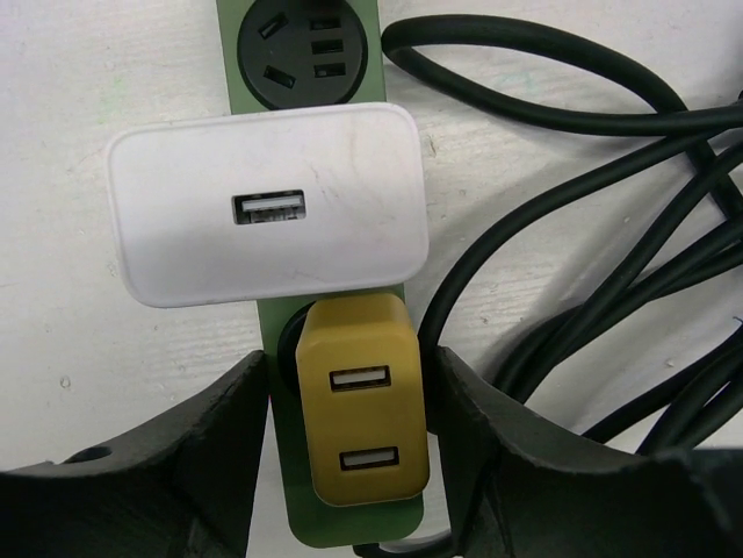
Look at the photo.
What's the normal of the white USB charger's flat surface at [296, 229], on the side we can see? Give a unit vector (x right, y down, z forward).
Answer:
x=0.02, y=0.17, z=-0.99
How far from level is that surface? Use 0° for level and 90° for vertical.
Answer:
2 degrees.
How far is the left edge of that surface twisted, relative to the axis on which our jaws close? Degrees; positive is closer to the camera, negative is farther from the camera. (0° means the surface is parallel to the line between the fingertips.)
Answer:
1
